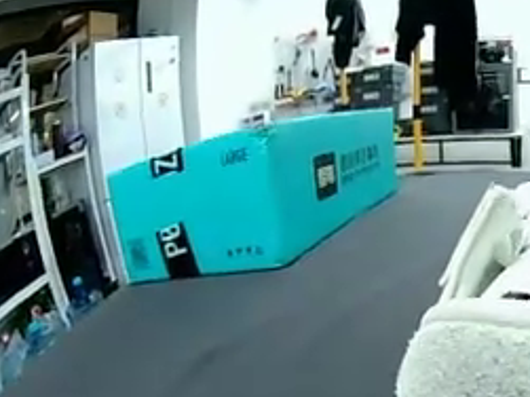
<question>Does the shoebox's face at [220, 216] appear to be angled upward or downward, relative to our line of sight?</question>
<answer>down</answer>
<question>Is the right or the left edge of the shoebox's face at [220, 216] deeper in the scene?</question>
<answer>left</answer>
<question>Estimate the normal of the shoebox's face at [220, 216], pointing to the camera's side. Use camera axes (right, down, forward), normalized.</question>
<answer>(-0.52, 0.24, -0.82)</answer>
